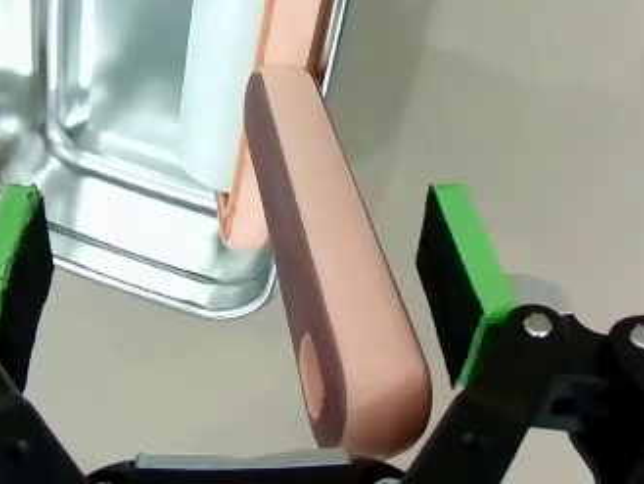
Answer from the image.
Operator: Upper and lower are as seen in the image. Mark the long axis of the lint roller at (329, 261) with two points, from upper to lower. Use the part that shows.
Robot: (266, 66) and (391, 456)
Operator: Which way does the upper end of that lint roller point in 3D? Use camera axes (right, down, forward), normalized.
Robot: [-0.23, -0.71, 0.66]
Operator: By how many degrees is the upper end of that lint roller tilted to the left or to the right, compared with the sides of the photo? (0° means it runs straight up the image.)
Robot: left by 18 deg
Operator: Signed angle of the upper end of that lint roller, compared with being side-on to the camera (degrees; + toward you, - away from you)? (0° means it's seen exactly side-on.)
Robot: -44
